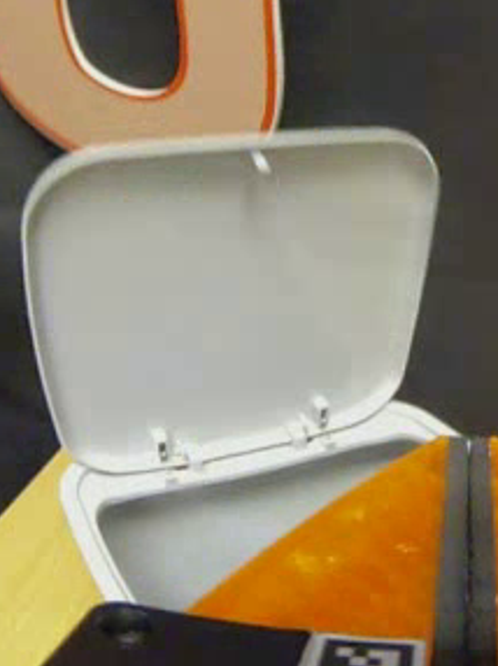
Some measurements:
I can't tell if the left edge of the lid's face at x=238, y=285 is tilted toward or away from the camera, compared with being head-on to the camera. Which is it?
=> Toward the camera
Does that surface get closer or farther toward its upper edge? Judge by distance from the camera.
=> Closer
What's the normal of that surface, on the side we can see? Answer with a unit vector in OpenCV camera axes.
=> x=0.44, y=0.53, z=-0.72
